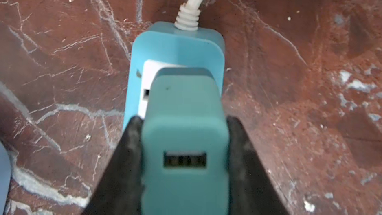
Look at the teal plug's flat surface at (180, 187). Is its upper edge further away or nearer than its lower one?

nearer

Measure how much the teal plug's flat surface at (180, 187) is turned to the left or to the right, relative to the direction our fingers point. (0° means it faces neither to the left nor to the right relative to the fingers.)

left by 1°

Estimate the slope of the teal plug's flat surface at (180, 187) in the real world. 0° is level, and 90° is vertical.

8°

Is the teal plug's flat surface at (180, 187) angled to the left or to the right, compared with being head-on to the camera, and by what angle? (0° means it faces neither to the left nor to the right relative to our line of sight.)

0°

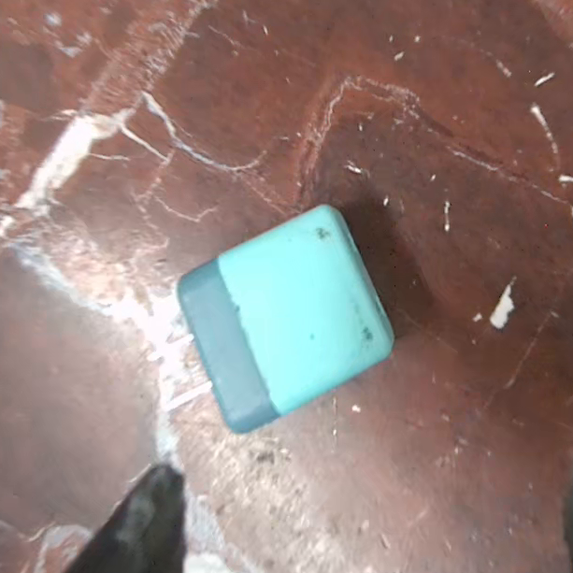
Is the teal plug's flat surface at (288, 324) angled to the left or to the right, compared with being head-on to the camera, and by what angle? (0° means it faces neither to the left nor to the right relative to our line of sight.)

left by 12°

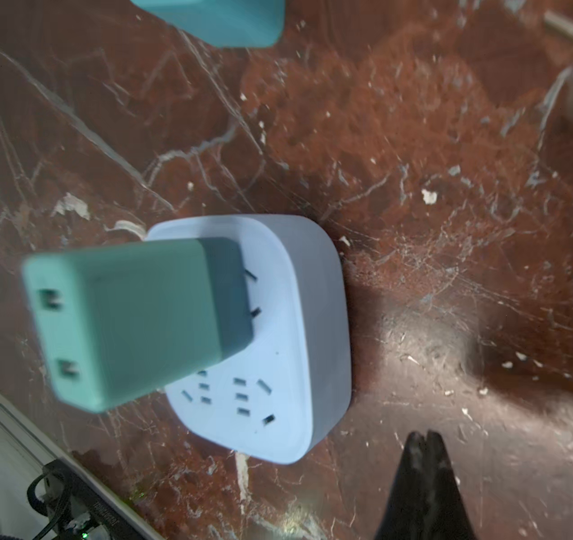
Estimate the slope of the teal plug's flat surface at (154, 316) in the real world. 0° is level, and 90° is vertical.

89°

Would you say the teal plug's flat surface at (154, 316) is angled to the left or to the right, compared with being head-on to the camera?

right

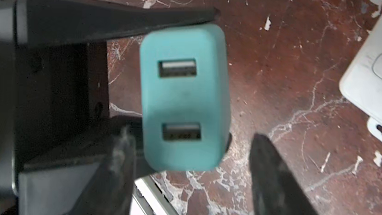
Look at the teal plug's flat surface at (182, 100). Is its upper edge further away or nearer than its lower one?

nearer

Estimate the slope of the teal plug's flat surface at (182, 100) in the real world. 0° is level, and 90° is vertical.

20°

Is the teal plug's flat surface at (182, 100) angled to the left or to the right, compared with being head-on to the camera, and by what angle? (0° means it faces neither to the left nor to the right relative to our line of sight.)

left by 13°

